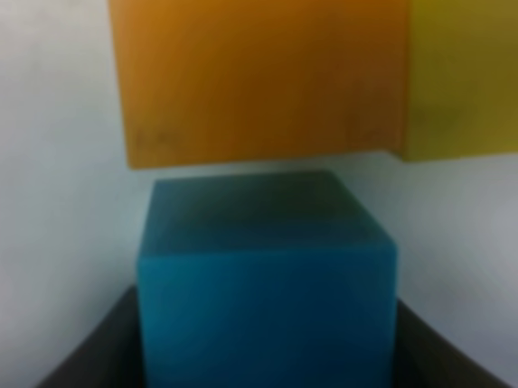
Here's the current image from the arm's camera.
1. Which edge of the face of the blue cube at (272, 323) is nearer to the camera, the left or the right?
the left edge
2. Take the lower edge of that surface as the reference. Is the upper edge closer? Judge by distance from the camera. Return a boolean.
true
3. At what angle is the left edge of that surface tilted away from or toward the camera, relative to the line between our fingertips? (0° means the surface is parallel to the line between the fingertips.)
toward the camera by 1°
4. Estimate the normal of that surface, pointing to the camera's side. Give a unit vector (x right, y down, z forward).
[0.11, 0.32, -0.94]
